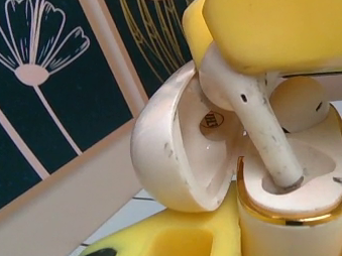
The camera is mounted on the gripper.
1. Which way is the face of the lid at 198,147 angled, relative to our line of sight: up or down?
Up.
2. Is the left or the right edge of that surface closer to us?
Left.
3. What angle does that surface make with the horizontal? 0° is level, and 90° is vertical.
83 deg.
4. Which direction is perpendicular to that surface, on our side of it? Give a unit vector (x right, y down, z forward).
[0.74, -0.25, -0.62]
